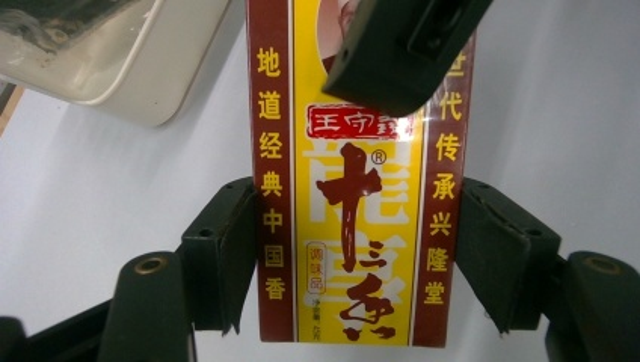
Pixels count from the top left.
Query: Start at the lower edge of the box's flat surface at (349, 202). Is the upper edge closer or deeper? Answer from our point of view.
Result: closer
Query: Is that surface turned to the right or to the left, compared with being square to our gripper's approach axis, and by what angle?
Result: 4° left
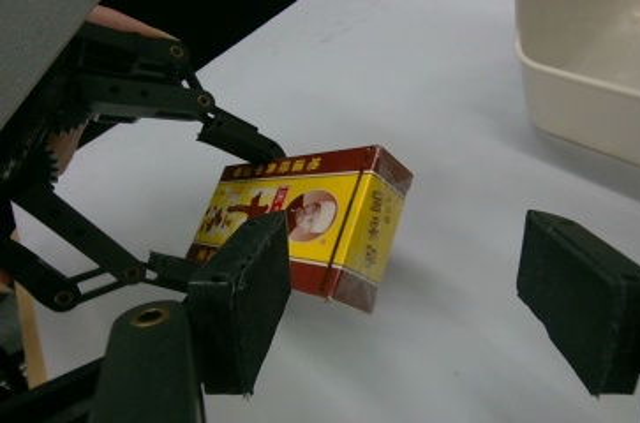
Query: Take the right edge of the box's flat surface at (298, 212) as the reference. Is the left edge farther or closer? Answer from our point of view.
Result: farther
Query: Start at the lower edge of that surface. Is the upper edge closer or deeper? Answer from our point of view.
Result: deeper
